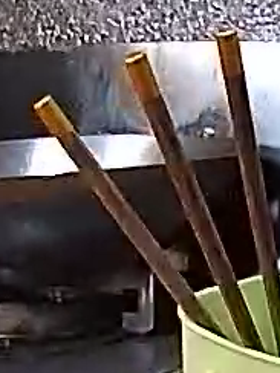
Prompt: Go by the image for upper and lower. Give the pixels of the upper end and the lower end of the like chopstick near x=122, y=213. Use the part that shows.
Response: x=39, y=99 and x=207, y=329

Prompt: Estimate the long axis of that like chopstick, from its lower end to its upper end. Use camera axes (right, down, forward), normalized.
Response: x=-0.56, y=-0.79, z=-0.25

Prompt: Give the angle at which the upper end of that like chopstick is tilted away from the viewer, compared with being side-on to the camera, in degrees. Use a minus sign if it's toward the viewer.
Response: -16

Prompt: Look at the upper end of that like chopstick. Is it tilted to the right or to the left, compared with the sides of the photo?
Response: left

